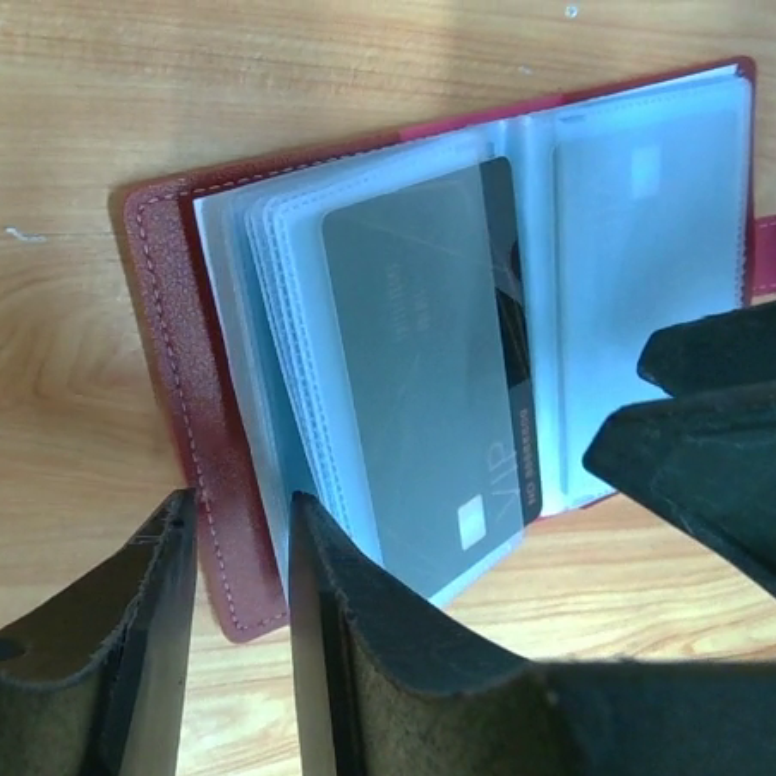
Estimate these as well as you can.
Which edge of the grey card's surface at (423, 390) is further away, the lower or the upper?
the lower edge
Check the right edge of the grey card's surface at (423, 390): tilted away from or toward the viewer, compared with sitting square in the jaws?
away from the viewer
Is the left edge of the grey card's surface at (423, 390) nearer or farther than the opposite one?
nearer
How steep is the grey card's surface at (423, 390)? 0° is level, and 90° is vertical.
9 degrees
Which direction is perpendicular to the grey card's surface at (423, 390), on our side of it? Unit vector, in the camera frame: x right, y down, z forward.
[0.63, 0.18, -0.76]
